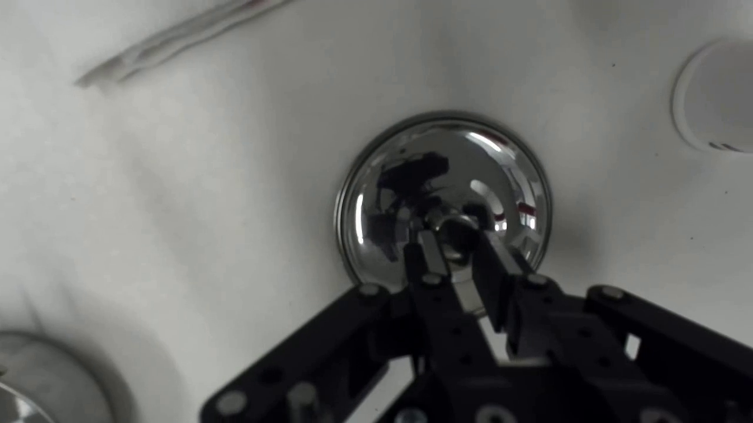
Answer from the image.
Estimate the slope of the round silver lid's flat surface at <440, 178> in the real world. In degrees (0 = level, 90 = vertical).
4°
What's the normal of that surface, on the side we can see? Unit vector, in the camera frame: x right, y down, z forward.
x=0.03, y=0.16, z=-0.99
